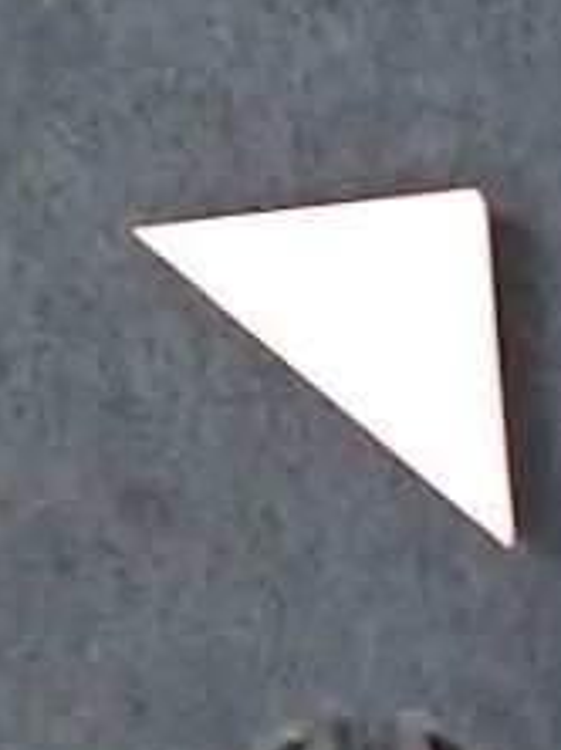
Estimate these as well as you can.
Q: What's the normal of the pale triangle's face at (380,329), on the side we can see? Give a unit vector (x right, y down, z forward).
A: x=-0.22, y=-0.11, z=-0.97
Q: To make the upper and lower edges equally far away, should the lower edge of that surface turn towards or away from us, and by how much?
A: turn it 8 deg away from us
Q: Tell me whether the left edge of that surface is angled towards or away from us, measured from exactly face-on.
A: away
